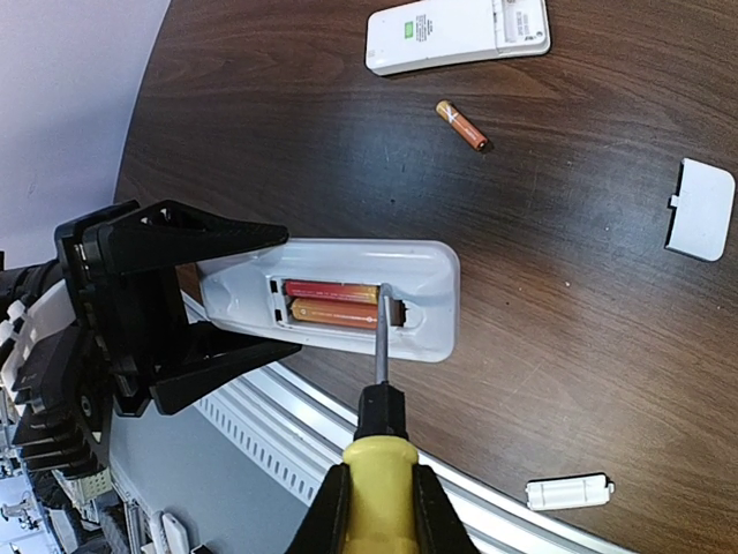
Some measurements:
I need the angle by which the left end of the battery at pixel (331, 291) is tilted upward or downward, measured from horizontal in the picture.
4° up
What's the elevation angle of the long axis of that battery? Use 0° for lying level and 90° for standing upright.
10°
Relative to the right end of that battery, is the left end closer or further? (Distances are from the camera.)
Further
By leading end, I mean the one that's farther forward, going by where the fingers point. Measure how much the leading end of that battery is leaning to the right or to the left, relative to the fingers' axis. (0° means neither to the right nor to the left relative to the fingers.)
70° left
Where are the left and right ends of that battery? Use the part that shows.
(284, 288) and (378, 295)
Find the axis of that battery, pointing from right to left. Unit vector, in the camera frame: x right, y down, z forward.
x=-0.93, y=-0.05, z=0.37
